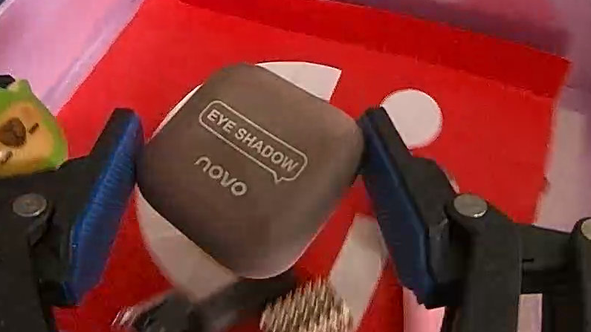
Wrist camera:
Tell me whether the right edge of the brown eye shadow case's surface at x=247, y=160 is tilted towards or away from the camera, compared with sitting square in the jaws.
Towards.
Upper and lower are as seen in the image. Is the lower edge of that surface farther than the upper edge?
No.
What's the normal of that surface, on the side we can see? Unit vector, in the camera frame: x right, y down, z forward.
(-0.04, -0.27, -0.96)
